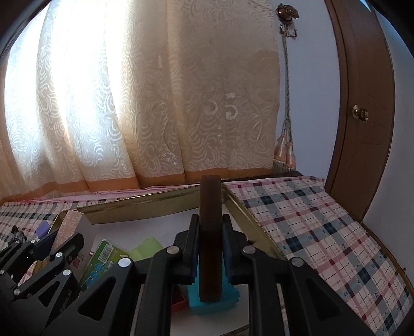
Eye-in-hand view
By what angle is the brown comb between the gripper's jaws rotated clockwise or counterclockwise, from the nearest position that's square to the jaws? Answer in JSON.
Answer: {"direction": "none", "degrees": 0}
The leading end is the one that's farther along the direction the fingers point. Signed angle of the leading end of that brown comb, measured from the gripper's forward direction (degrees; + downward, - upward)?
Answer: -57
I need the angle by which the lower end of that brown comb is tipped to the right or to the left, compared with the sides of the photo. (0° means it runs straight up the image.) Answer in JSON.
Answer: {"direction": "none", "degrees": 0}
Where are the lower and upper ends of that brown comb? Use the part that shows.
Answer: (210, 302) and (210, 175)
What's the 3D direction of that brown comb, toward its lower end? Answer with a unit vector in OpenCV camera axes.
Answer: (0.00, 0.93, -0.37)
